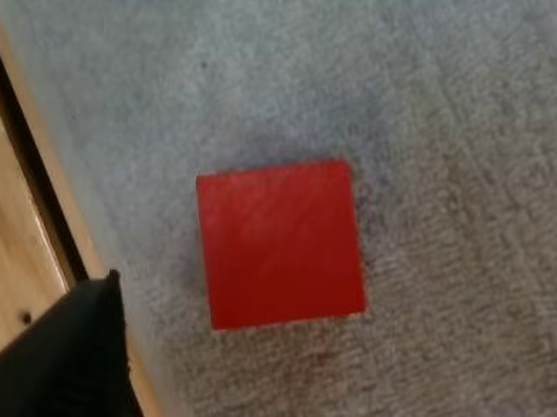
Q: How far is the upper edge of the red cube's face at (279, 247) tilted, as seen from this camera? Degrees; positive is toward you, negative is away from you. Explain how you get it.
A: Normal (right, down, forward): (-0.05, 0.03, -1.00)
Result: 4
